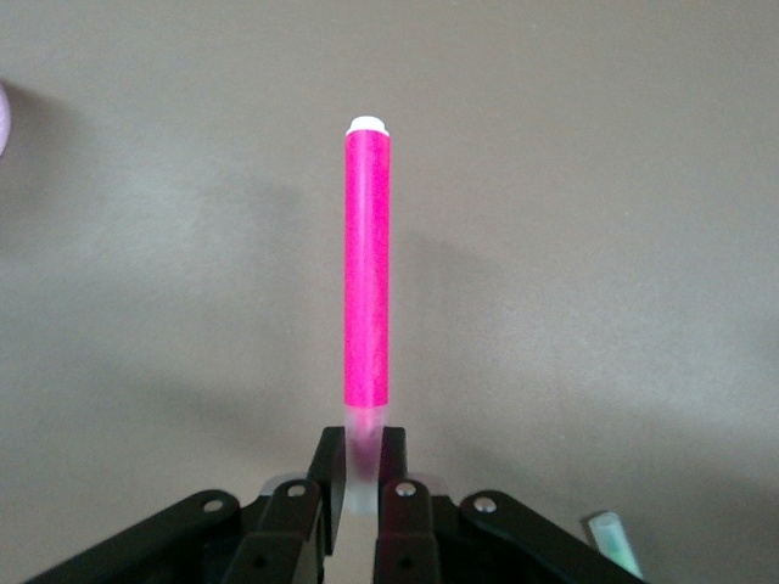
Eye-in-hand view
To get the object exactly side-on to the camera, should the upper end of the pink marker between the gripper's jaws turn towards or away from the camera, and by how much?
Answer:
turn it away from the camera by 5°
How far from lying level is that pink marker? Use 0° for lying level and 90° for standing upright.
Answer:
7°
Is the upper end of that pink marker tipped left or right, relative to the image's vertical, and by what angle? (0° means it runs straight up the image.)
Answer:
0°
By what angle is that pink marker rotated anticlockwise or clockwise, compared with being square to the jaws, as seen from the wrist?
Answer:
clockwise by 2°
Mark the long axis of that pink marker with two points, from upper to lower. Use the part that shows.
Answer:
367,117 and 363,512
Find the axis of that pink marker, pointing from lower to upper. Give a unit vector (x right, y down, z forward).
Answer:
x=0.01, y=-1.00, z=-0.03
